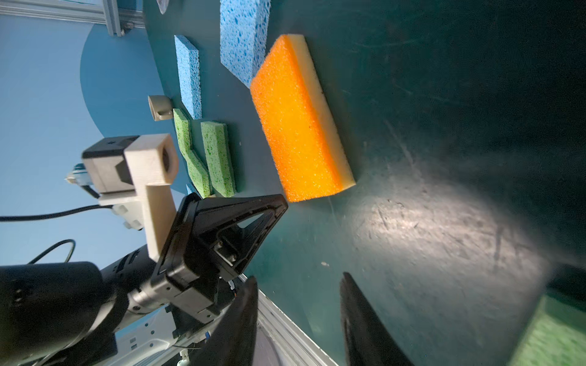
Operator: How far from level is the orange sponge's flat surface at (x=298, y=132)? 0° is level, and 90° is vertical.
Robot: 1 degree
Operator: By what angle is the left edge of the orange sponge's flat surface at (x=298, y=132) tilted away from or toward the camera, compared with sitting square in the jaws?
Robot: 50 degrees away
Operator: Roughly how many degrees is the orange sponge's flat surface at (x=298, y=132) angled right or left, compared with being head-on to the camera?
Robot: 49 degrees left
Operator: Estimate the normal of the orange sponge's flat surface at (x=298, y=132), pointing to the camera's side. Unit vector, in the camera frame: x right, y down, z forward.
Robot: x=-0.76, y=0.31, z=-0.57
